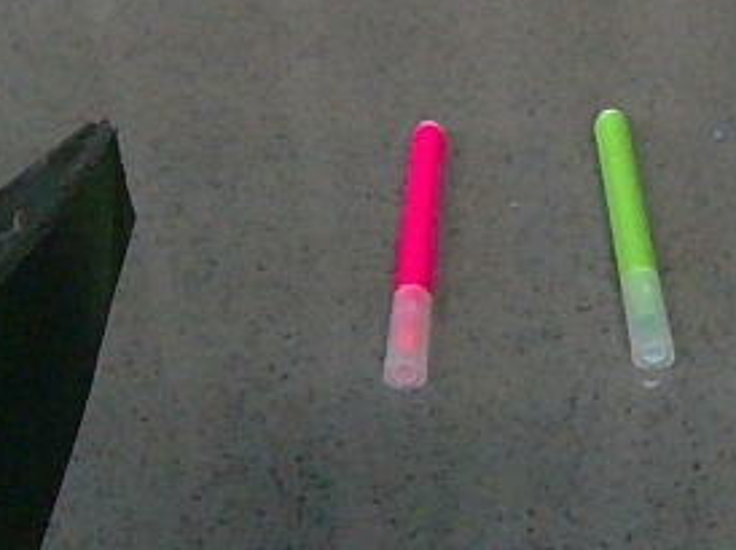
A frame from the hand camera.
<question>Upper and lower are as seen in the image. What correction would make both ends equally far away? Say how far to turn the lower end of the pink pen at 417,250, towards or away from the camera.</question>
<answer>turn it 43° away from the camera</answer>
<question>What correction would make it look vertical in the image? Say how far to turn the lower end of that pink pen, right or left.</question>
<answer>turn it 6° right</answer>
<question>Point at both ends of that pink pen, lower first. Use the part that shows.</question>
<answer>403,388 and 430,121</answer>
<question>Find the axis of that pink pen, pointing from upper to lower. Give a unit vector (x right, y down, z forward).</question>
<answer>[-0.11, 0.75, -0.65]</answer>
